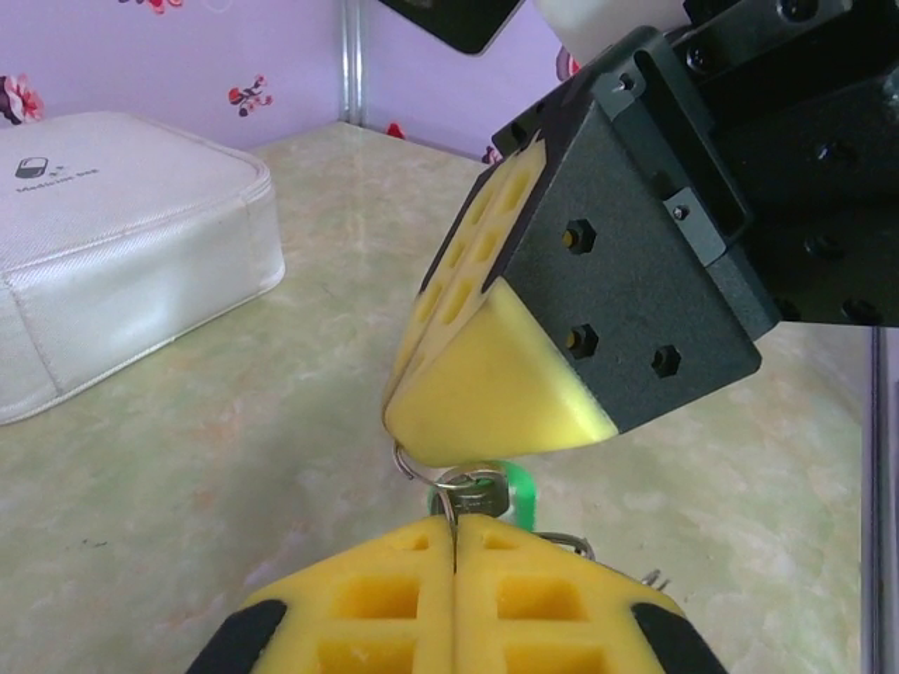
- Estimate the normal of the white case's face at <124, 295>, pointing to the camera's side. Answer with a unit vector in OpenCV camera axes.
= (0.82, 0.40, -0.40)
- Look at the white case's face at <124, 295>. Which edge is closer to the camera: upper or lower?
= the upper edge
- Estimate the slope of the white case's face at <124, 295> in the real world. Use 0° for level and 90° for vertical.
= 89°
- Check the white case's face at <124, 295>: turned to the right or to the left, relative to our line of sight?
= to the right
